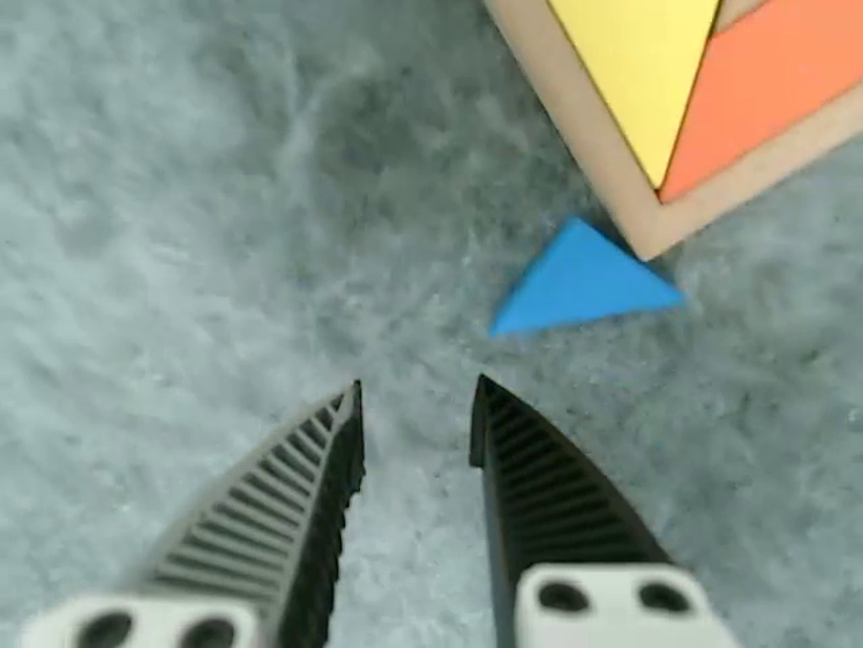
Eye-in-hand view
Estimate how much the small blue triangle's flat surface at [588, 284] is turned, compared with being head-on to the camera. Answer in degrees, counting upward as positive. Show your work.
Normal (right, down, forward): x=-0.01, y=0.29, z=-0.96
Result: -14
